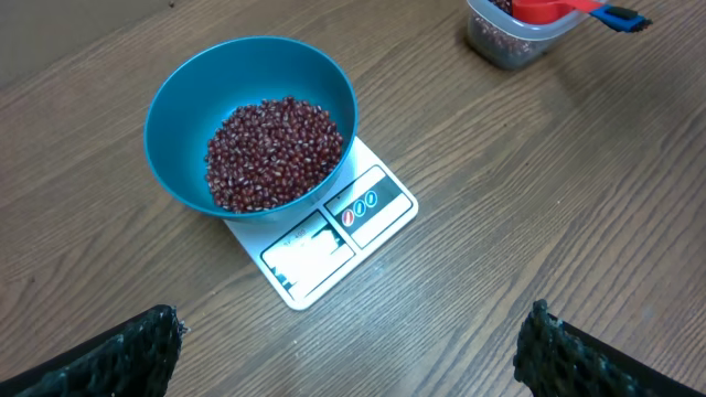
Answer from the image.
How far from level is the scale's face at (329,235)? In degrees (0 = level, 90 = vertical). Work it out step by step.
Normal (right, down, forward): [0.05, -0.31, -0.95]
Up: [-0.02, -0.40, -0.92]
Result: 7°.
